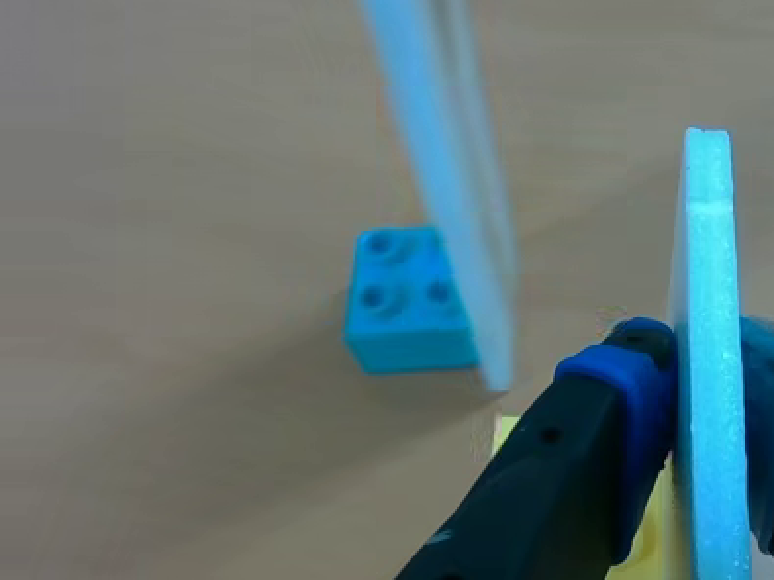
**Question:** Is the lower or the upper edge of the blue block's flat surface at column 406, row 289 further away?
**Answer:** The upper edge.

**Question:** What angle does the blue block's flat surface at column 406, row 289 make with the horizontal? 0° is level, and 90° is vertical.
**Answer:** 3°.

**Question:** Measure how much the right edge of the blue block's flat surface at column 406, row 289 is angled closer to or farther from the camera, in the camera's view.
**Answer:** 14° closer to the camera.

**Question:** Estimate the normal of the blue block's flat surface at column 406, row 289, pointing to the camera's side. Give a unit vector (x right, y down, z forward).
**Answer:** [-0.22, -0.50, -0.84]

